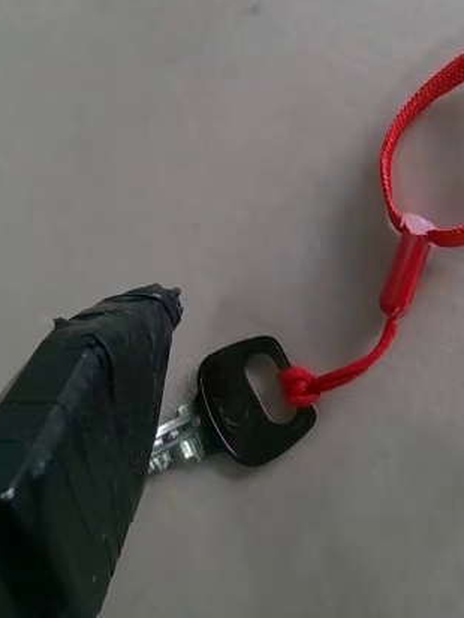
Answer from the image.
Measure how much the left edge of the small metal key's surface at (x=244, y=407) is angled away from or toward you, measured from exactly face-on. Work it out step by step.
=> Normal (right, down, forward): [-0.12, -0.19, -0.97]
Result: Away from me by 6 degrees.
